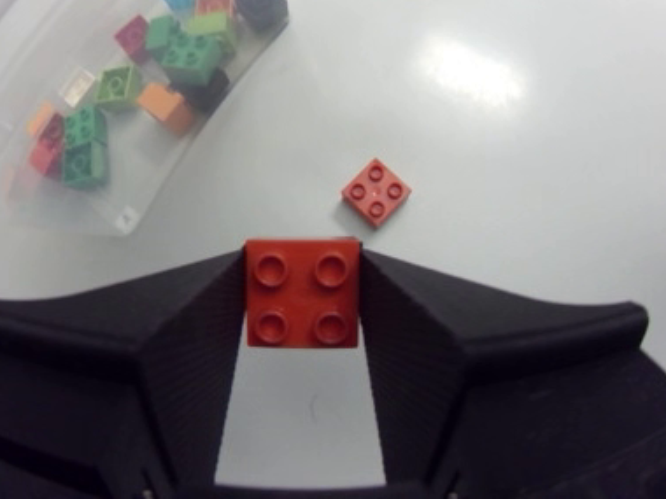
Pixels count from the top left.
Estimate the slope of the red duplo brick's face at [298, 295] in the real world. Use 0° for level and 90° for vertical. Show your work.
Normal (right, down, forward): [0.03, 0.07, -1.00]
Up: [-0.07, -0.09, -0.99]
Result: 11 degrees

